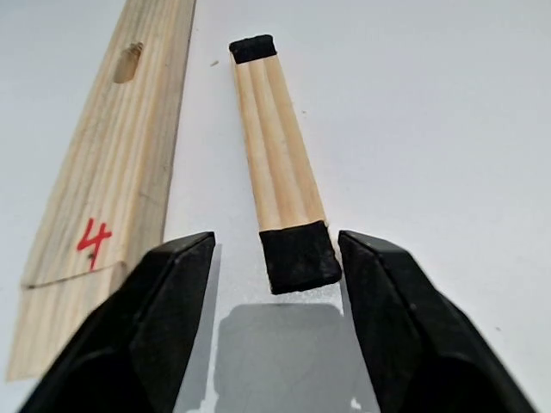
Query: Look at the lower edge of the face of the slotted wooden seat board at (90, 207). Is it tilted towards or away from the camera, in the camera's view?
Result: towards the camera
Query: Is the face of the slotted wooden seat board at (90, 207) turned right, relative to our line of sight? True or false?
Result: false
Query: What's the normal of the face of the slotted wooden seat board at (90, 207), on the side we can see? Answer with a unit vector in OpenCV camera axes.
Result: [-0.16, -0.50, -0.85]
